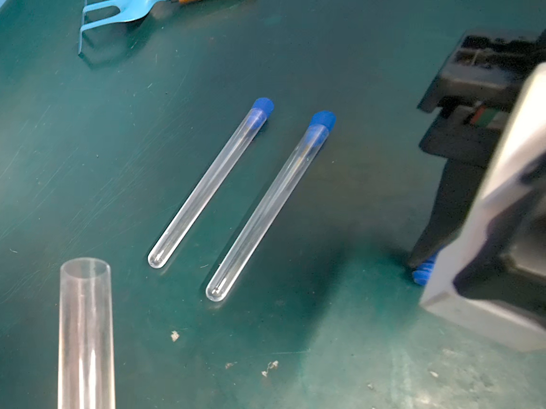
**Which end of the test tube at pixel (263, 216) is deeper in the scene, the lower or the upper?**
the upper end

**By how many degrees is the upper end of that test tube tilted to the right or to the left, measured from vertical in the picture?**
33 deg to the right

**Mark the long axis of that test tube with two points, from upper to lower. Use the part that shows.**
(330, 112) and (210, 299)

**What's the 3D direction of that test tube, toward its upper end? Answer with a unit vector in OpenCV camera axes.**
x=0.41, y=-0.72, z=0.55

